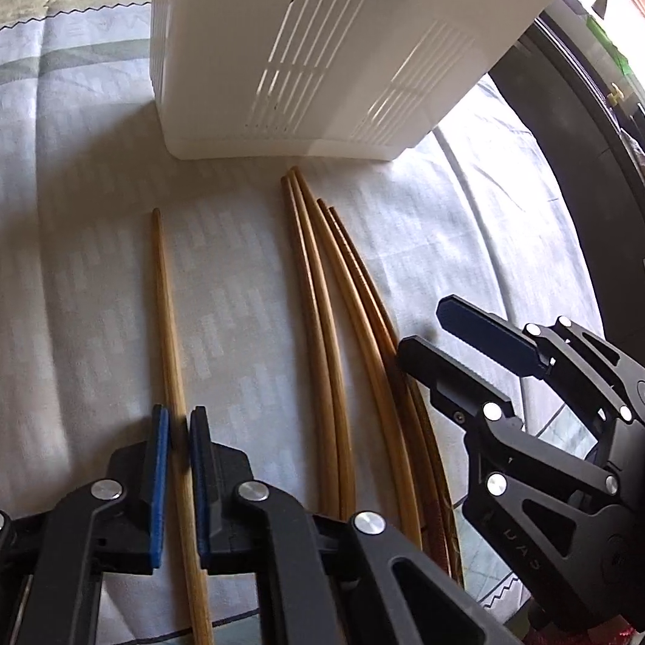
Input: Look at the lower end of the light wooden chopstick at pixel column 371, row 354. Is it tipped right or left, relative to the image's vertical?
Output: right
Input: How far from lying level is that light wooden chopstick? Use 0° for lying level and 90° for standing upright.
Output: 0 deg
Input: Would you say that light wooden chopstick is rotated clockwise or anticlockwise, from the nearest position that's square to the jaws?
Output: anticlockwise
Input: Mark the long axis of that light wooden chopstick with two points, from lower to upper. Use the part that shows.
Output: column 413, row 550 and column 294, row 167
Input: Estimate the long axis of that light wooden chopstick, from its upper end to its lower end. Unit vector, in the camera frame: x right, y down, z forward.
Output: [0.34, 0.94, -0.08]
